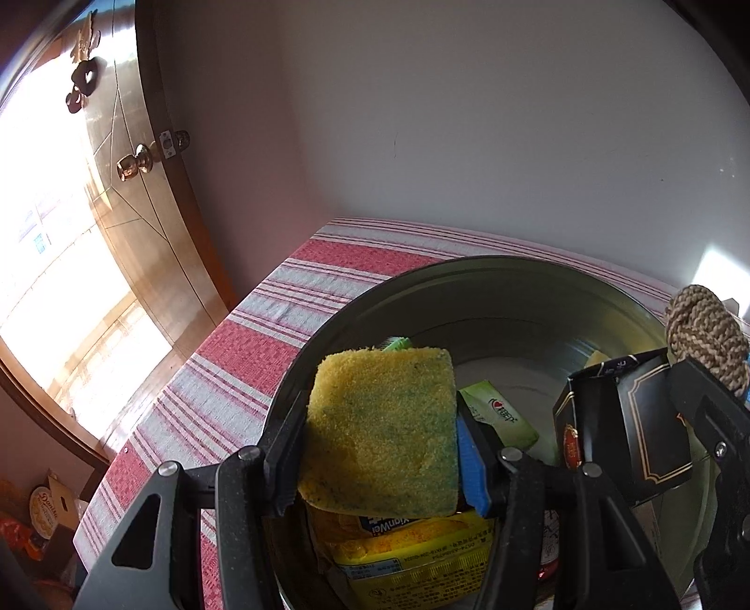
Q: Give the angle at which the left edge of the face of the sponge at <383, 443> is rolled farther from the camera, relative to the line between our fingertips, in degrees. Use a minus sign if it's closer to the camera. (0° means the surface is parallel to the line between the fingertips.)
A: 3
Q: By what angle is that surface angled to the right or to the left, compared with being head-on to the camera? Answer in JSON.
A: {"direction": "left", "degrees": 1}
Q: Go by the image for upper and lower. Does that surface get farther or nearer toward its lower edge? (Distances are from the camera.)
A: Nearer
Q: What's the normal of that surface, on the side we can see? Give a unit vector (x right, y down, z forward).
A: x=-0.04, y=-0.66, z=-0.75
